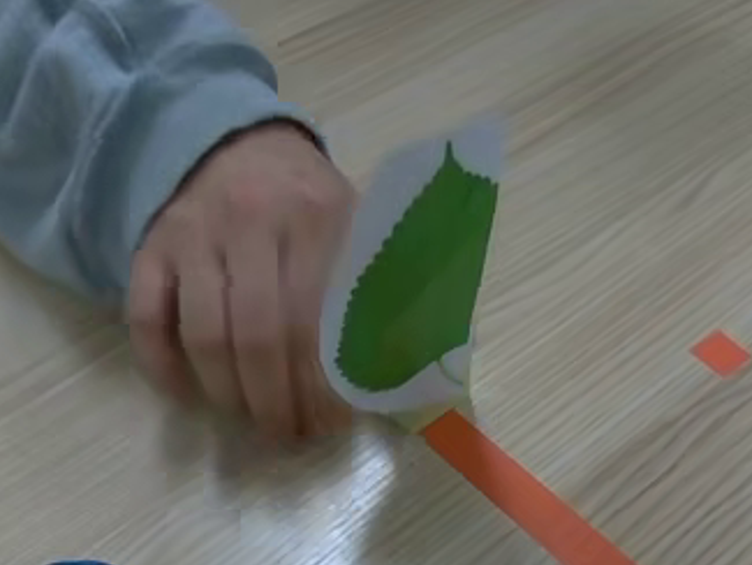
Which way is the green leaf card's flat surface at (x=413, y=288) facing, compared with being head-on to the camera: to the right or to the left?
to the right

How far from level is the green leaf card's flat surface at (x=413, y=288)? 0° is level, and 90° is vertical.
87°

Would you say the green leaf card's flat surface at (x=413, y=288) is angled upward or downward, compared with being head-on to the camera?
downward

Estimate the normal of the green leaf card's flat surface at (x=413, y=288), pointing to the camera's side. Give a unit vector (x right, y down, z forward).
(0.55, 0.57, -0.61)

